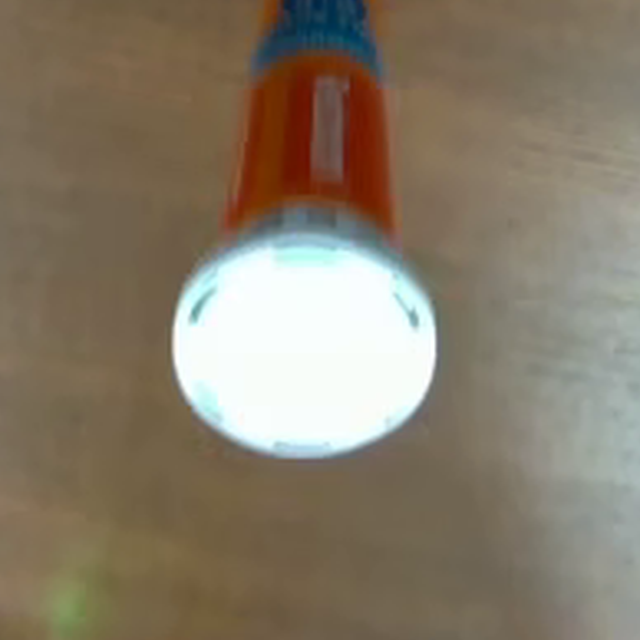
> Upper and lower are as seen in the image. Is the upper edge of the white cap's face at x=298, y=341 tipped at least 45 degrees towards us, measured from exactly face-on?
Nope
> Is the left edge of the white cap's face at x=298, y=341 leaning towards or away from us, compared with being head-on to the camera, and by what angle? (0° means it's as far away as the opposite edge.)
2 degrees away
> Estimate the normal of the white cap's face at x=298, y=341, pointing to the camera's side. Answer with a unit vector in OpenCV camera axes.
(-0.01, 0.56, -0.83)
